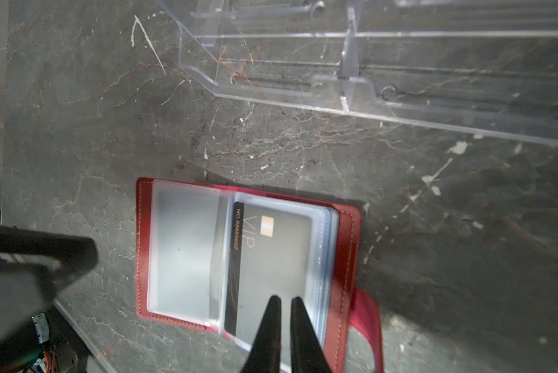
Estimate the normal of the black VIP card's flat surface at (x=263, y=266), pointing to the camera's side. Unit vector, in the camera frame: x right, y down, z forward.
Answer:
x=-0.44, y=0.03, z=-0.90
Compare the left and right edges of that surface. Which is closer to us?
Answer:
Right.
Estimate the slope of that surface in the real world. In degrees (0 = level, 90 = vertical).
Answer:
1 deg.
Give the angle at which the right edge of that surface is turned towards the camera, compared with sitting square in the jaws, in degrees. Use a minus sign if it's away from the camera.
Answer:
25
